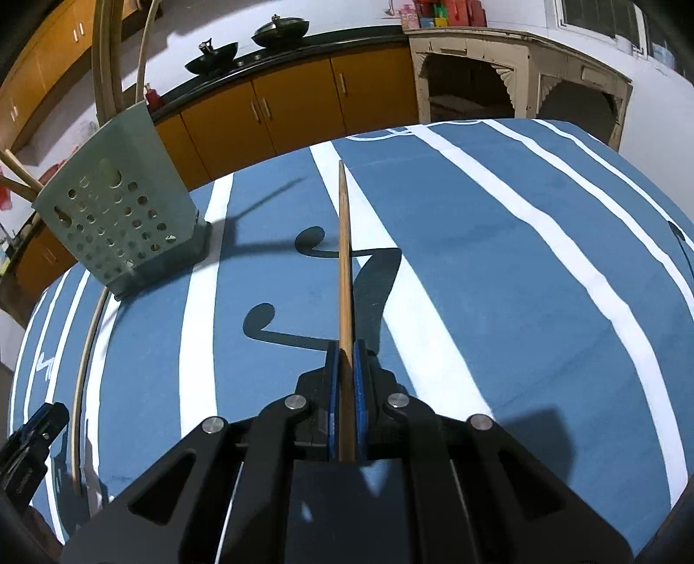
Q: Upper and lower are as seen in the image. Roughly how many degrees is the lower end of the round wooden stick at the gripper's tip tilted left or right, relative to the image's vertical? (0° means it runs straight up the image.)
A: Right by 1 degree
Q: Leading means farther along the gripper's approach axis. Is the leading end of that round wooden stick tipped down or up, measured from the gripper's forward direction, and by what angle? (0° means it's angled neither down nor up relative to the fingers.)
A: Up by 36 degrees
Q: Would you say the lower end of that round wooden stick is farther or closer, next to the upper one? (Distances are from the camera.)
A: Closer
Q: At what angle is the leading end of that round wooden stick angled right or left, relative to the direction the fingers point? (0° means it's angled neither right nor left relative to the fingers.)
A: Left by 1 degree
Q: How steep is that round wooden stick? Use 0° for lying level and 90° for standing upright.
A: 0 degrees
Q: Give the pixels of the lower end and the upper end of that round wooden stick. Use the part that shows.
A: 348,461 and 343,160
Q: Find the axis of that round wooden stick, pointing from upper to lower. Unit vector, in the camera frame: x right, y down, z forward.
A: x=0.02, y=0.77, z=-0.64
